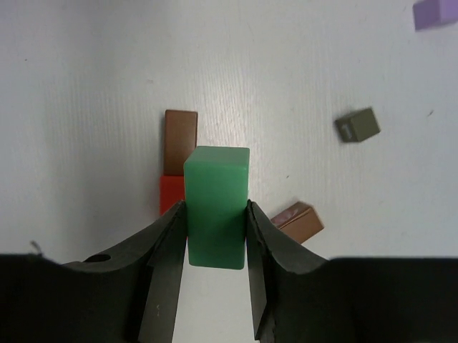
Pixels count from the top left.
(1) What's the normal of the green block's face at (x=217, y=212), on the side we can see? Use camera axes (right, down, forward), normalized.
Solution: (-0.08, 0.33, -0.94)
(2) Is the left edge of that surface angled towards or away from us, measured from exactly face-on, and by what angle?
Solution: Away from us by 8°.
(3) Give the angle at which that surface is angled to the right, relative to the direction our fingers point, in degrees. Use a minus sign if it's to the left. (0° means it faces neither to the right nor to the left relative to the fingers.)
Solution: -5
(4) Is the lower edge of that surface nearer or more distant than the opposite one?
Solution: More distant.
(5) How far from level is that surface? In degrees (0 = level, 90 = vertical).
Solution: 21°.
